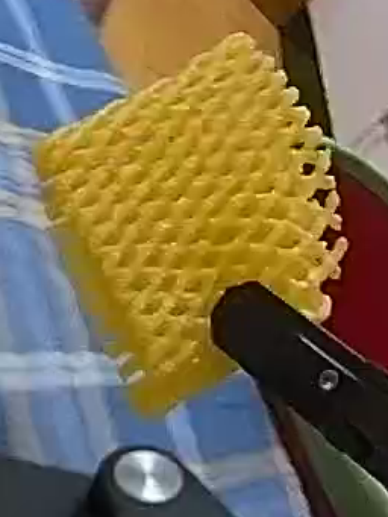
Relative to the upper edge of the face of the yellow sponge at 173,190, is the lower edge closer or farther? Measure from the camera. Closer
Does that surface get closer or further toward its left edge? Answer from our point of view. Closer
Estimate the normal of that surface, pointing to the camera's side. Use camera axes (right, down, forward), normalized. x=0.24, y=-0.33, z=-0.91
